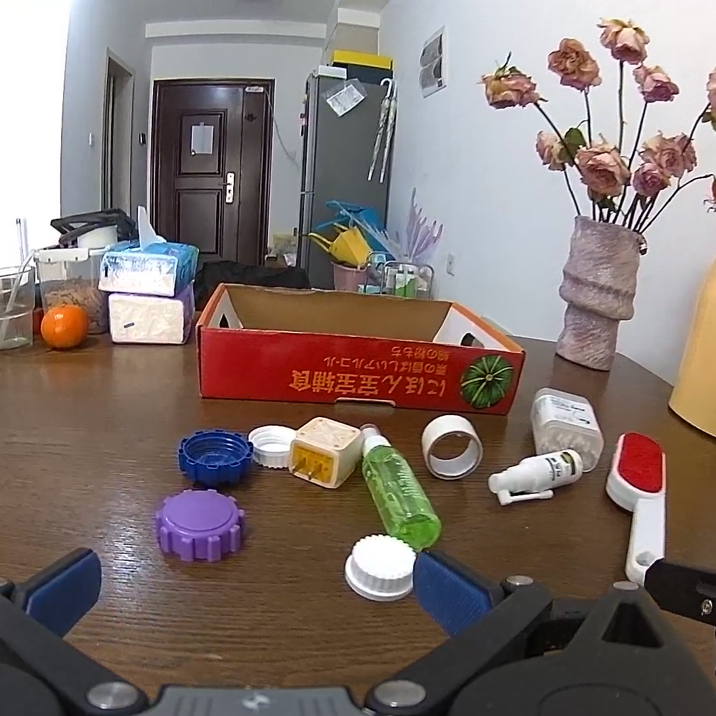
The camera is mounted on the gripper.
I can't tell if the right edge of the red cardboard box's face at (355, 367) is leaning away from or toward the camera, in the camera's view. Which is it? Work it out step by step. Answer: Normal (right, down, forward): [0.16, 0.38, -0.91]
Result: away
